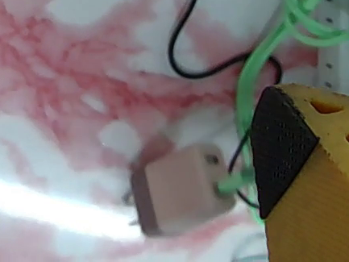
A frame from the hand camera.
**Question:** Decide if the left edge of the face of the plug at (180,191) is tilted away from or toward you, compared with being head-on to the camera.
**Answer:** Away

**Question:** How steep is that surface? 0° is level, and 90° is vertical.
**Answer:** 61°

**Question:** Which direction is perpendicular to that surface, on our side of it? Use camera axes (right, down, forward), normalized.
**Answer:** x=-0.44, y=-0.15, z=-0.89

